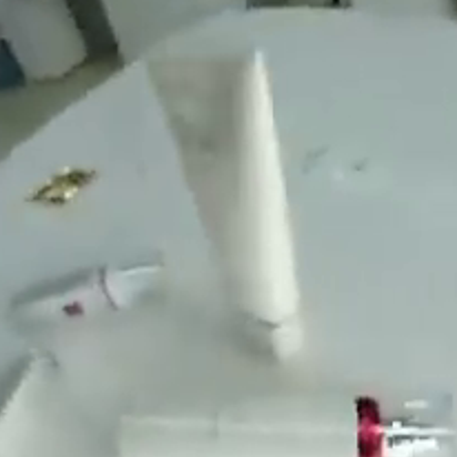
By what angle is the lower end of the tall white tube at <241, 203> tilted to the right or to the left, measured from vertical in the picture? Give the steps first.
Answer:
Ends: lower <277, 359>; upper <199, 51>
Result: Right by 14°.
